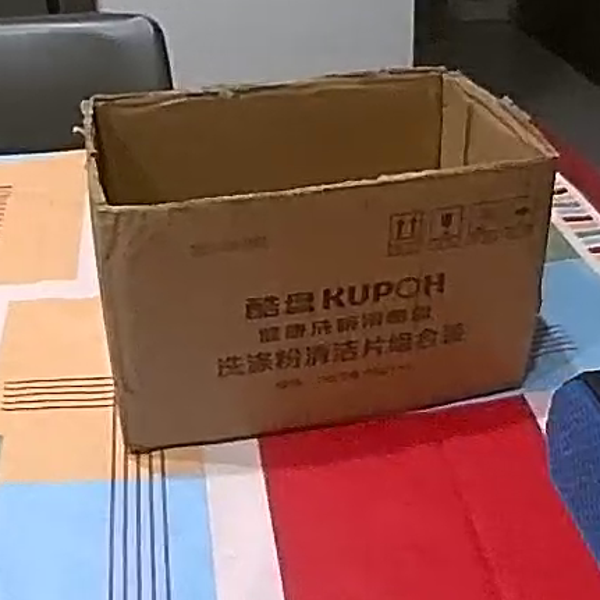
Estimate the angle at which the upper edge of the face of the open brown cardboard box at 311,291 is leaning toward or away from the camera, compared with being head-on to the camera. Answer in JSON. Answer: {"direction": "toward", "degrees": 35}
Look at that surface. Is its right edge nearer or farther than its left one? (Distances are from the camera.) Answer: Farther
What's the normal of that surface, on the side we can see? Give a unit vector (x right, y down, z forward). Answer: x=0.23, y=0.56, z=-0.79
